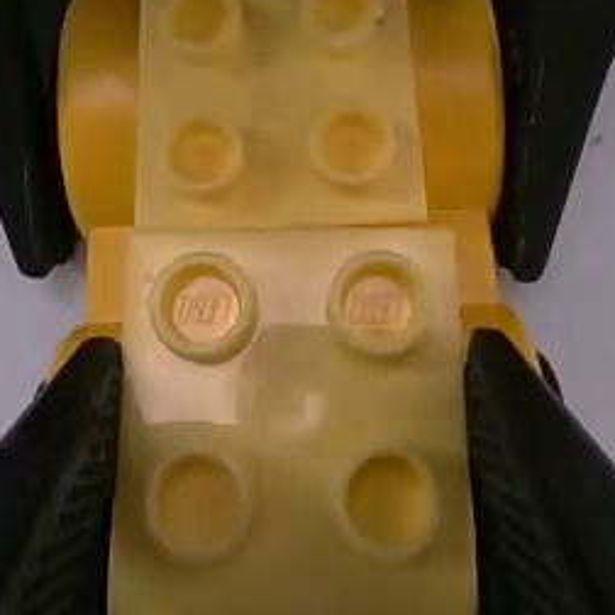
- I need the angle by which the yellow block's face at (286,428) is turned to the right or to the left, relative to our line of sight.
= 1° to the left.
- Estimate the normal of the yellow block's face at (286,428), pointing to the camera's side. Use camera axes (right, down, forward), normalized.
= [0.00, -0.16, -0.99]
